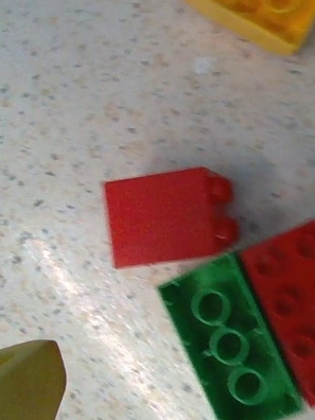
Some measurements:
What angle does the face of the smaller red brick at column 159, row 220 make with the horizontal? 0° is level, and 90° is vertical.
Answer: 0 deg
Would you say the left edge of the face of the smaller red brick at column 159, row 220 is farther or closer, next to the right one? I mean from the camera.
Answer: Farther
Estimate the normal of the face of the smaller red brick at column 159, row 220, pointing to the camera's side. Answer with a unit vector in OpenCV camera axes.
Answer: [-0.31, -0.01, -0.95]
